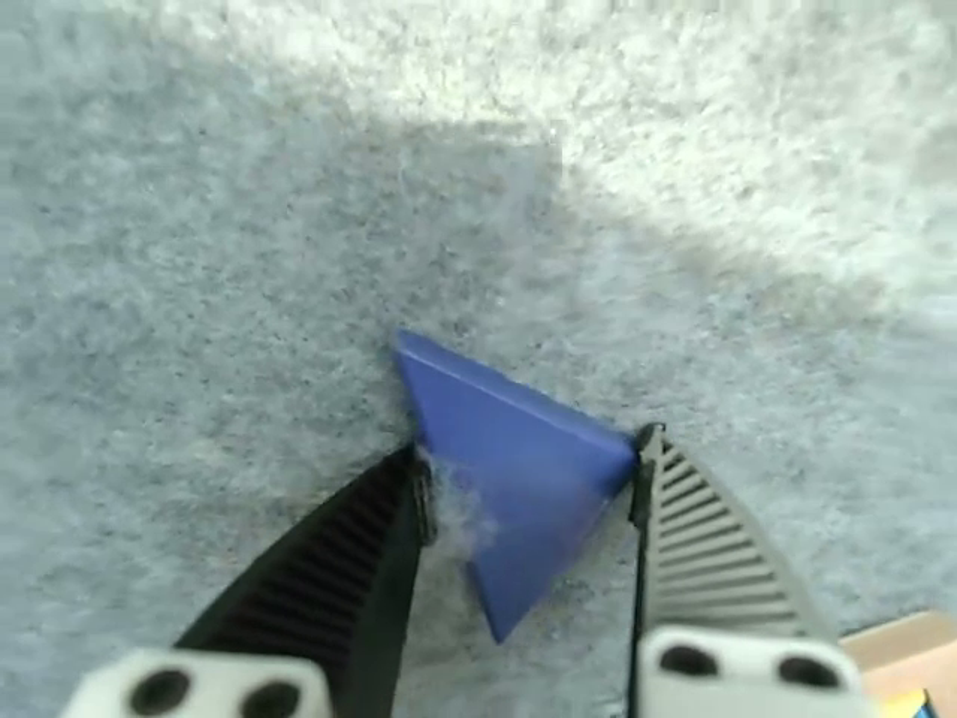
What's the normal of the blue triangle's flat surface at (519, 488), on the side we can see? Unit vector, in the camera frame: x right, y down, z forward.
(-0.07, 0.46, -0.89)
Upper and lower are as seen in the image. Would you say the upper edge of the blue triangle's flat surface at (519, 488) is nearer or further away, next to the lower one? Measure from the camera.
nearer
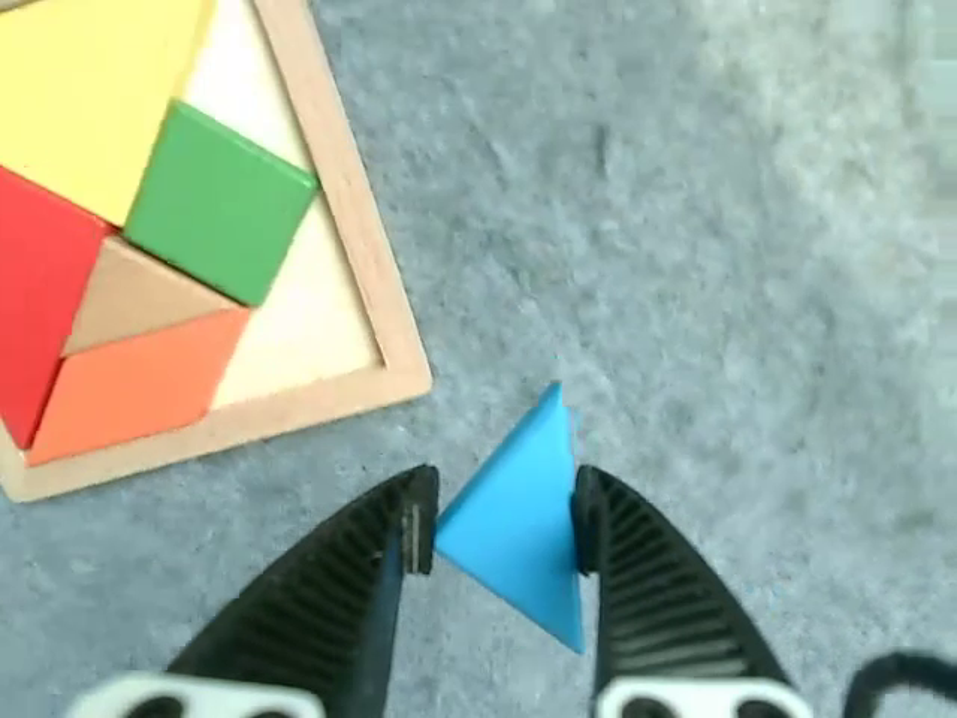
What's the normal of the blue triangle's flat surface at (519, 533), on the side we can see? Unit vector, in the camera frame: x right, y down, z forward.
(0.06, -0.13, -0.99)
